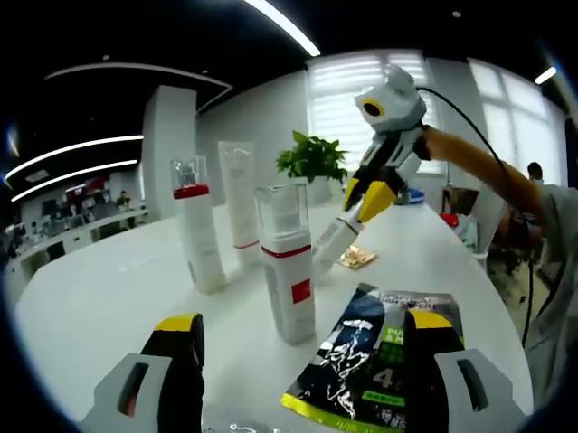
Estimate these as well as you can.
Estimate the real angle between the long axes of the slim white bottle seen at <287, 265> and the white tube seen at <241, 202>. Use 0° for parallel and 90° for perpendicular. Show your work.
Ends: upper <279, 185>; lower <297, 343>
Axis, lower to upper (right, down, forward): x=-0.09, y=-0.99, z=-0.13
Other ends: upper <236, 139>; lower <249, 265>
Other axis, lower to upper: x=-0.08, y=-0.99, z=-0.13
Result: 1 degree.
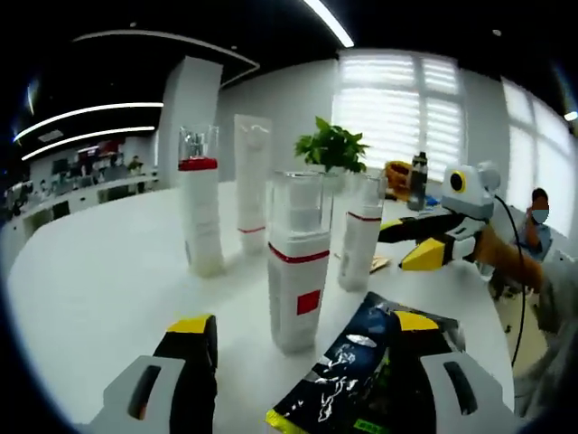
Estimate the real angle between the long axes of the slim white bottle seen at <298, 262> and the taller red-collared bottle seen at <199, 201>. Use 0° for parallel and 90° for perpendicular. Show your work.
Ends: lower <293, 352>; upper <302, 172>
Axis, upper to lower (right, down, forward): x=-0.04, y=0.98, z=0.21
Other ends: upper <200, 126>; lower <209, 277>
Other axis, lower to upper: x=0.03, y=-0.97, z=-0.24
Result: 2 degrees.
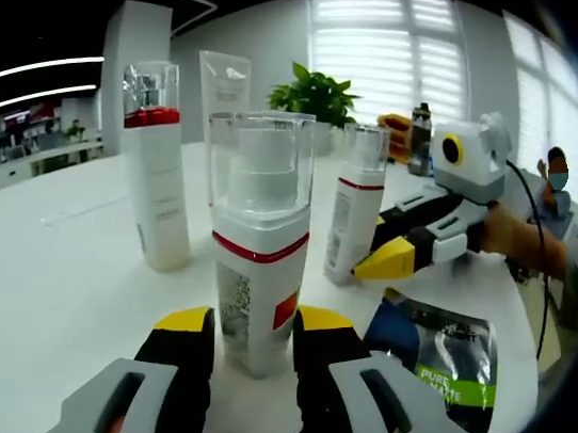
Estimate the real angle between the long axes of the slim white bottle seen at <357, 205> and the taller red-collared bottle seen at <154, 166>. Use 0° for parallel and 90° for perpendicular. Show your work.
Ends: upper <370, 125>; lower <335, 283>
Axis, lower to upper (right, down, forward): x=0.12, y=-0.90, z=-0.41
Other ends: upper <152, 61>; lower <170, 270>
Other axis, lower to upper: x=0.05, y=-0.93, z=-0.36
Result: 5 degrees.
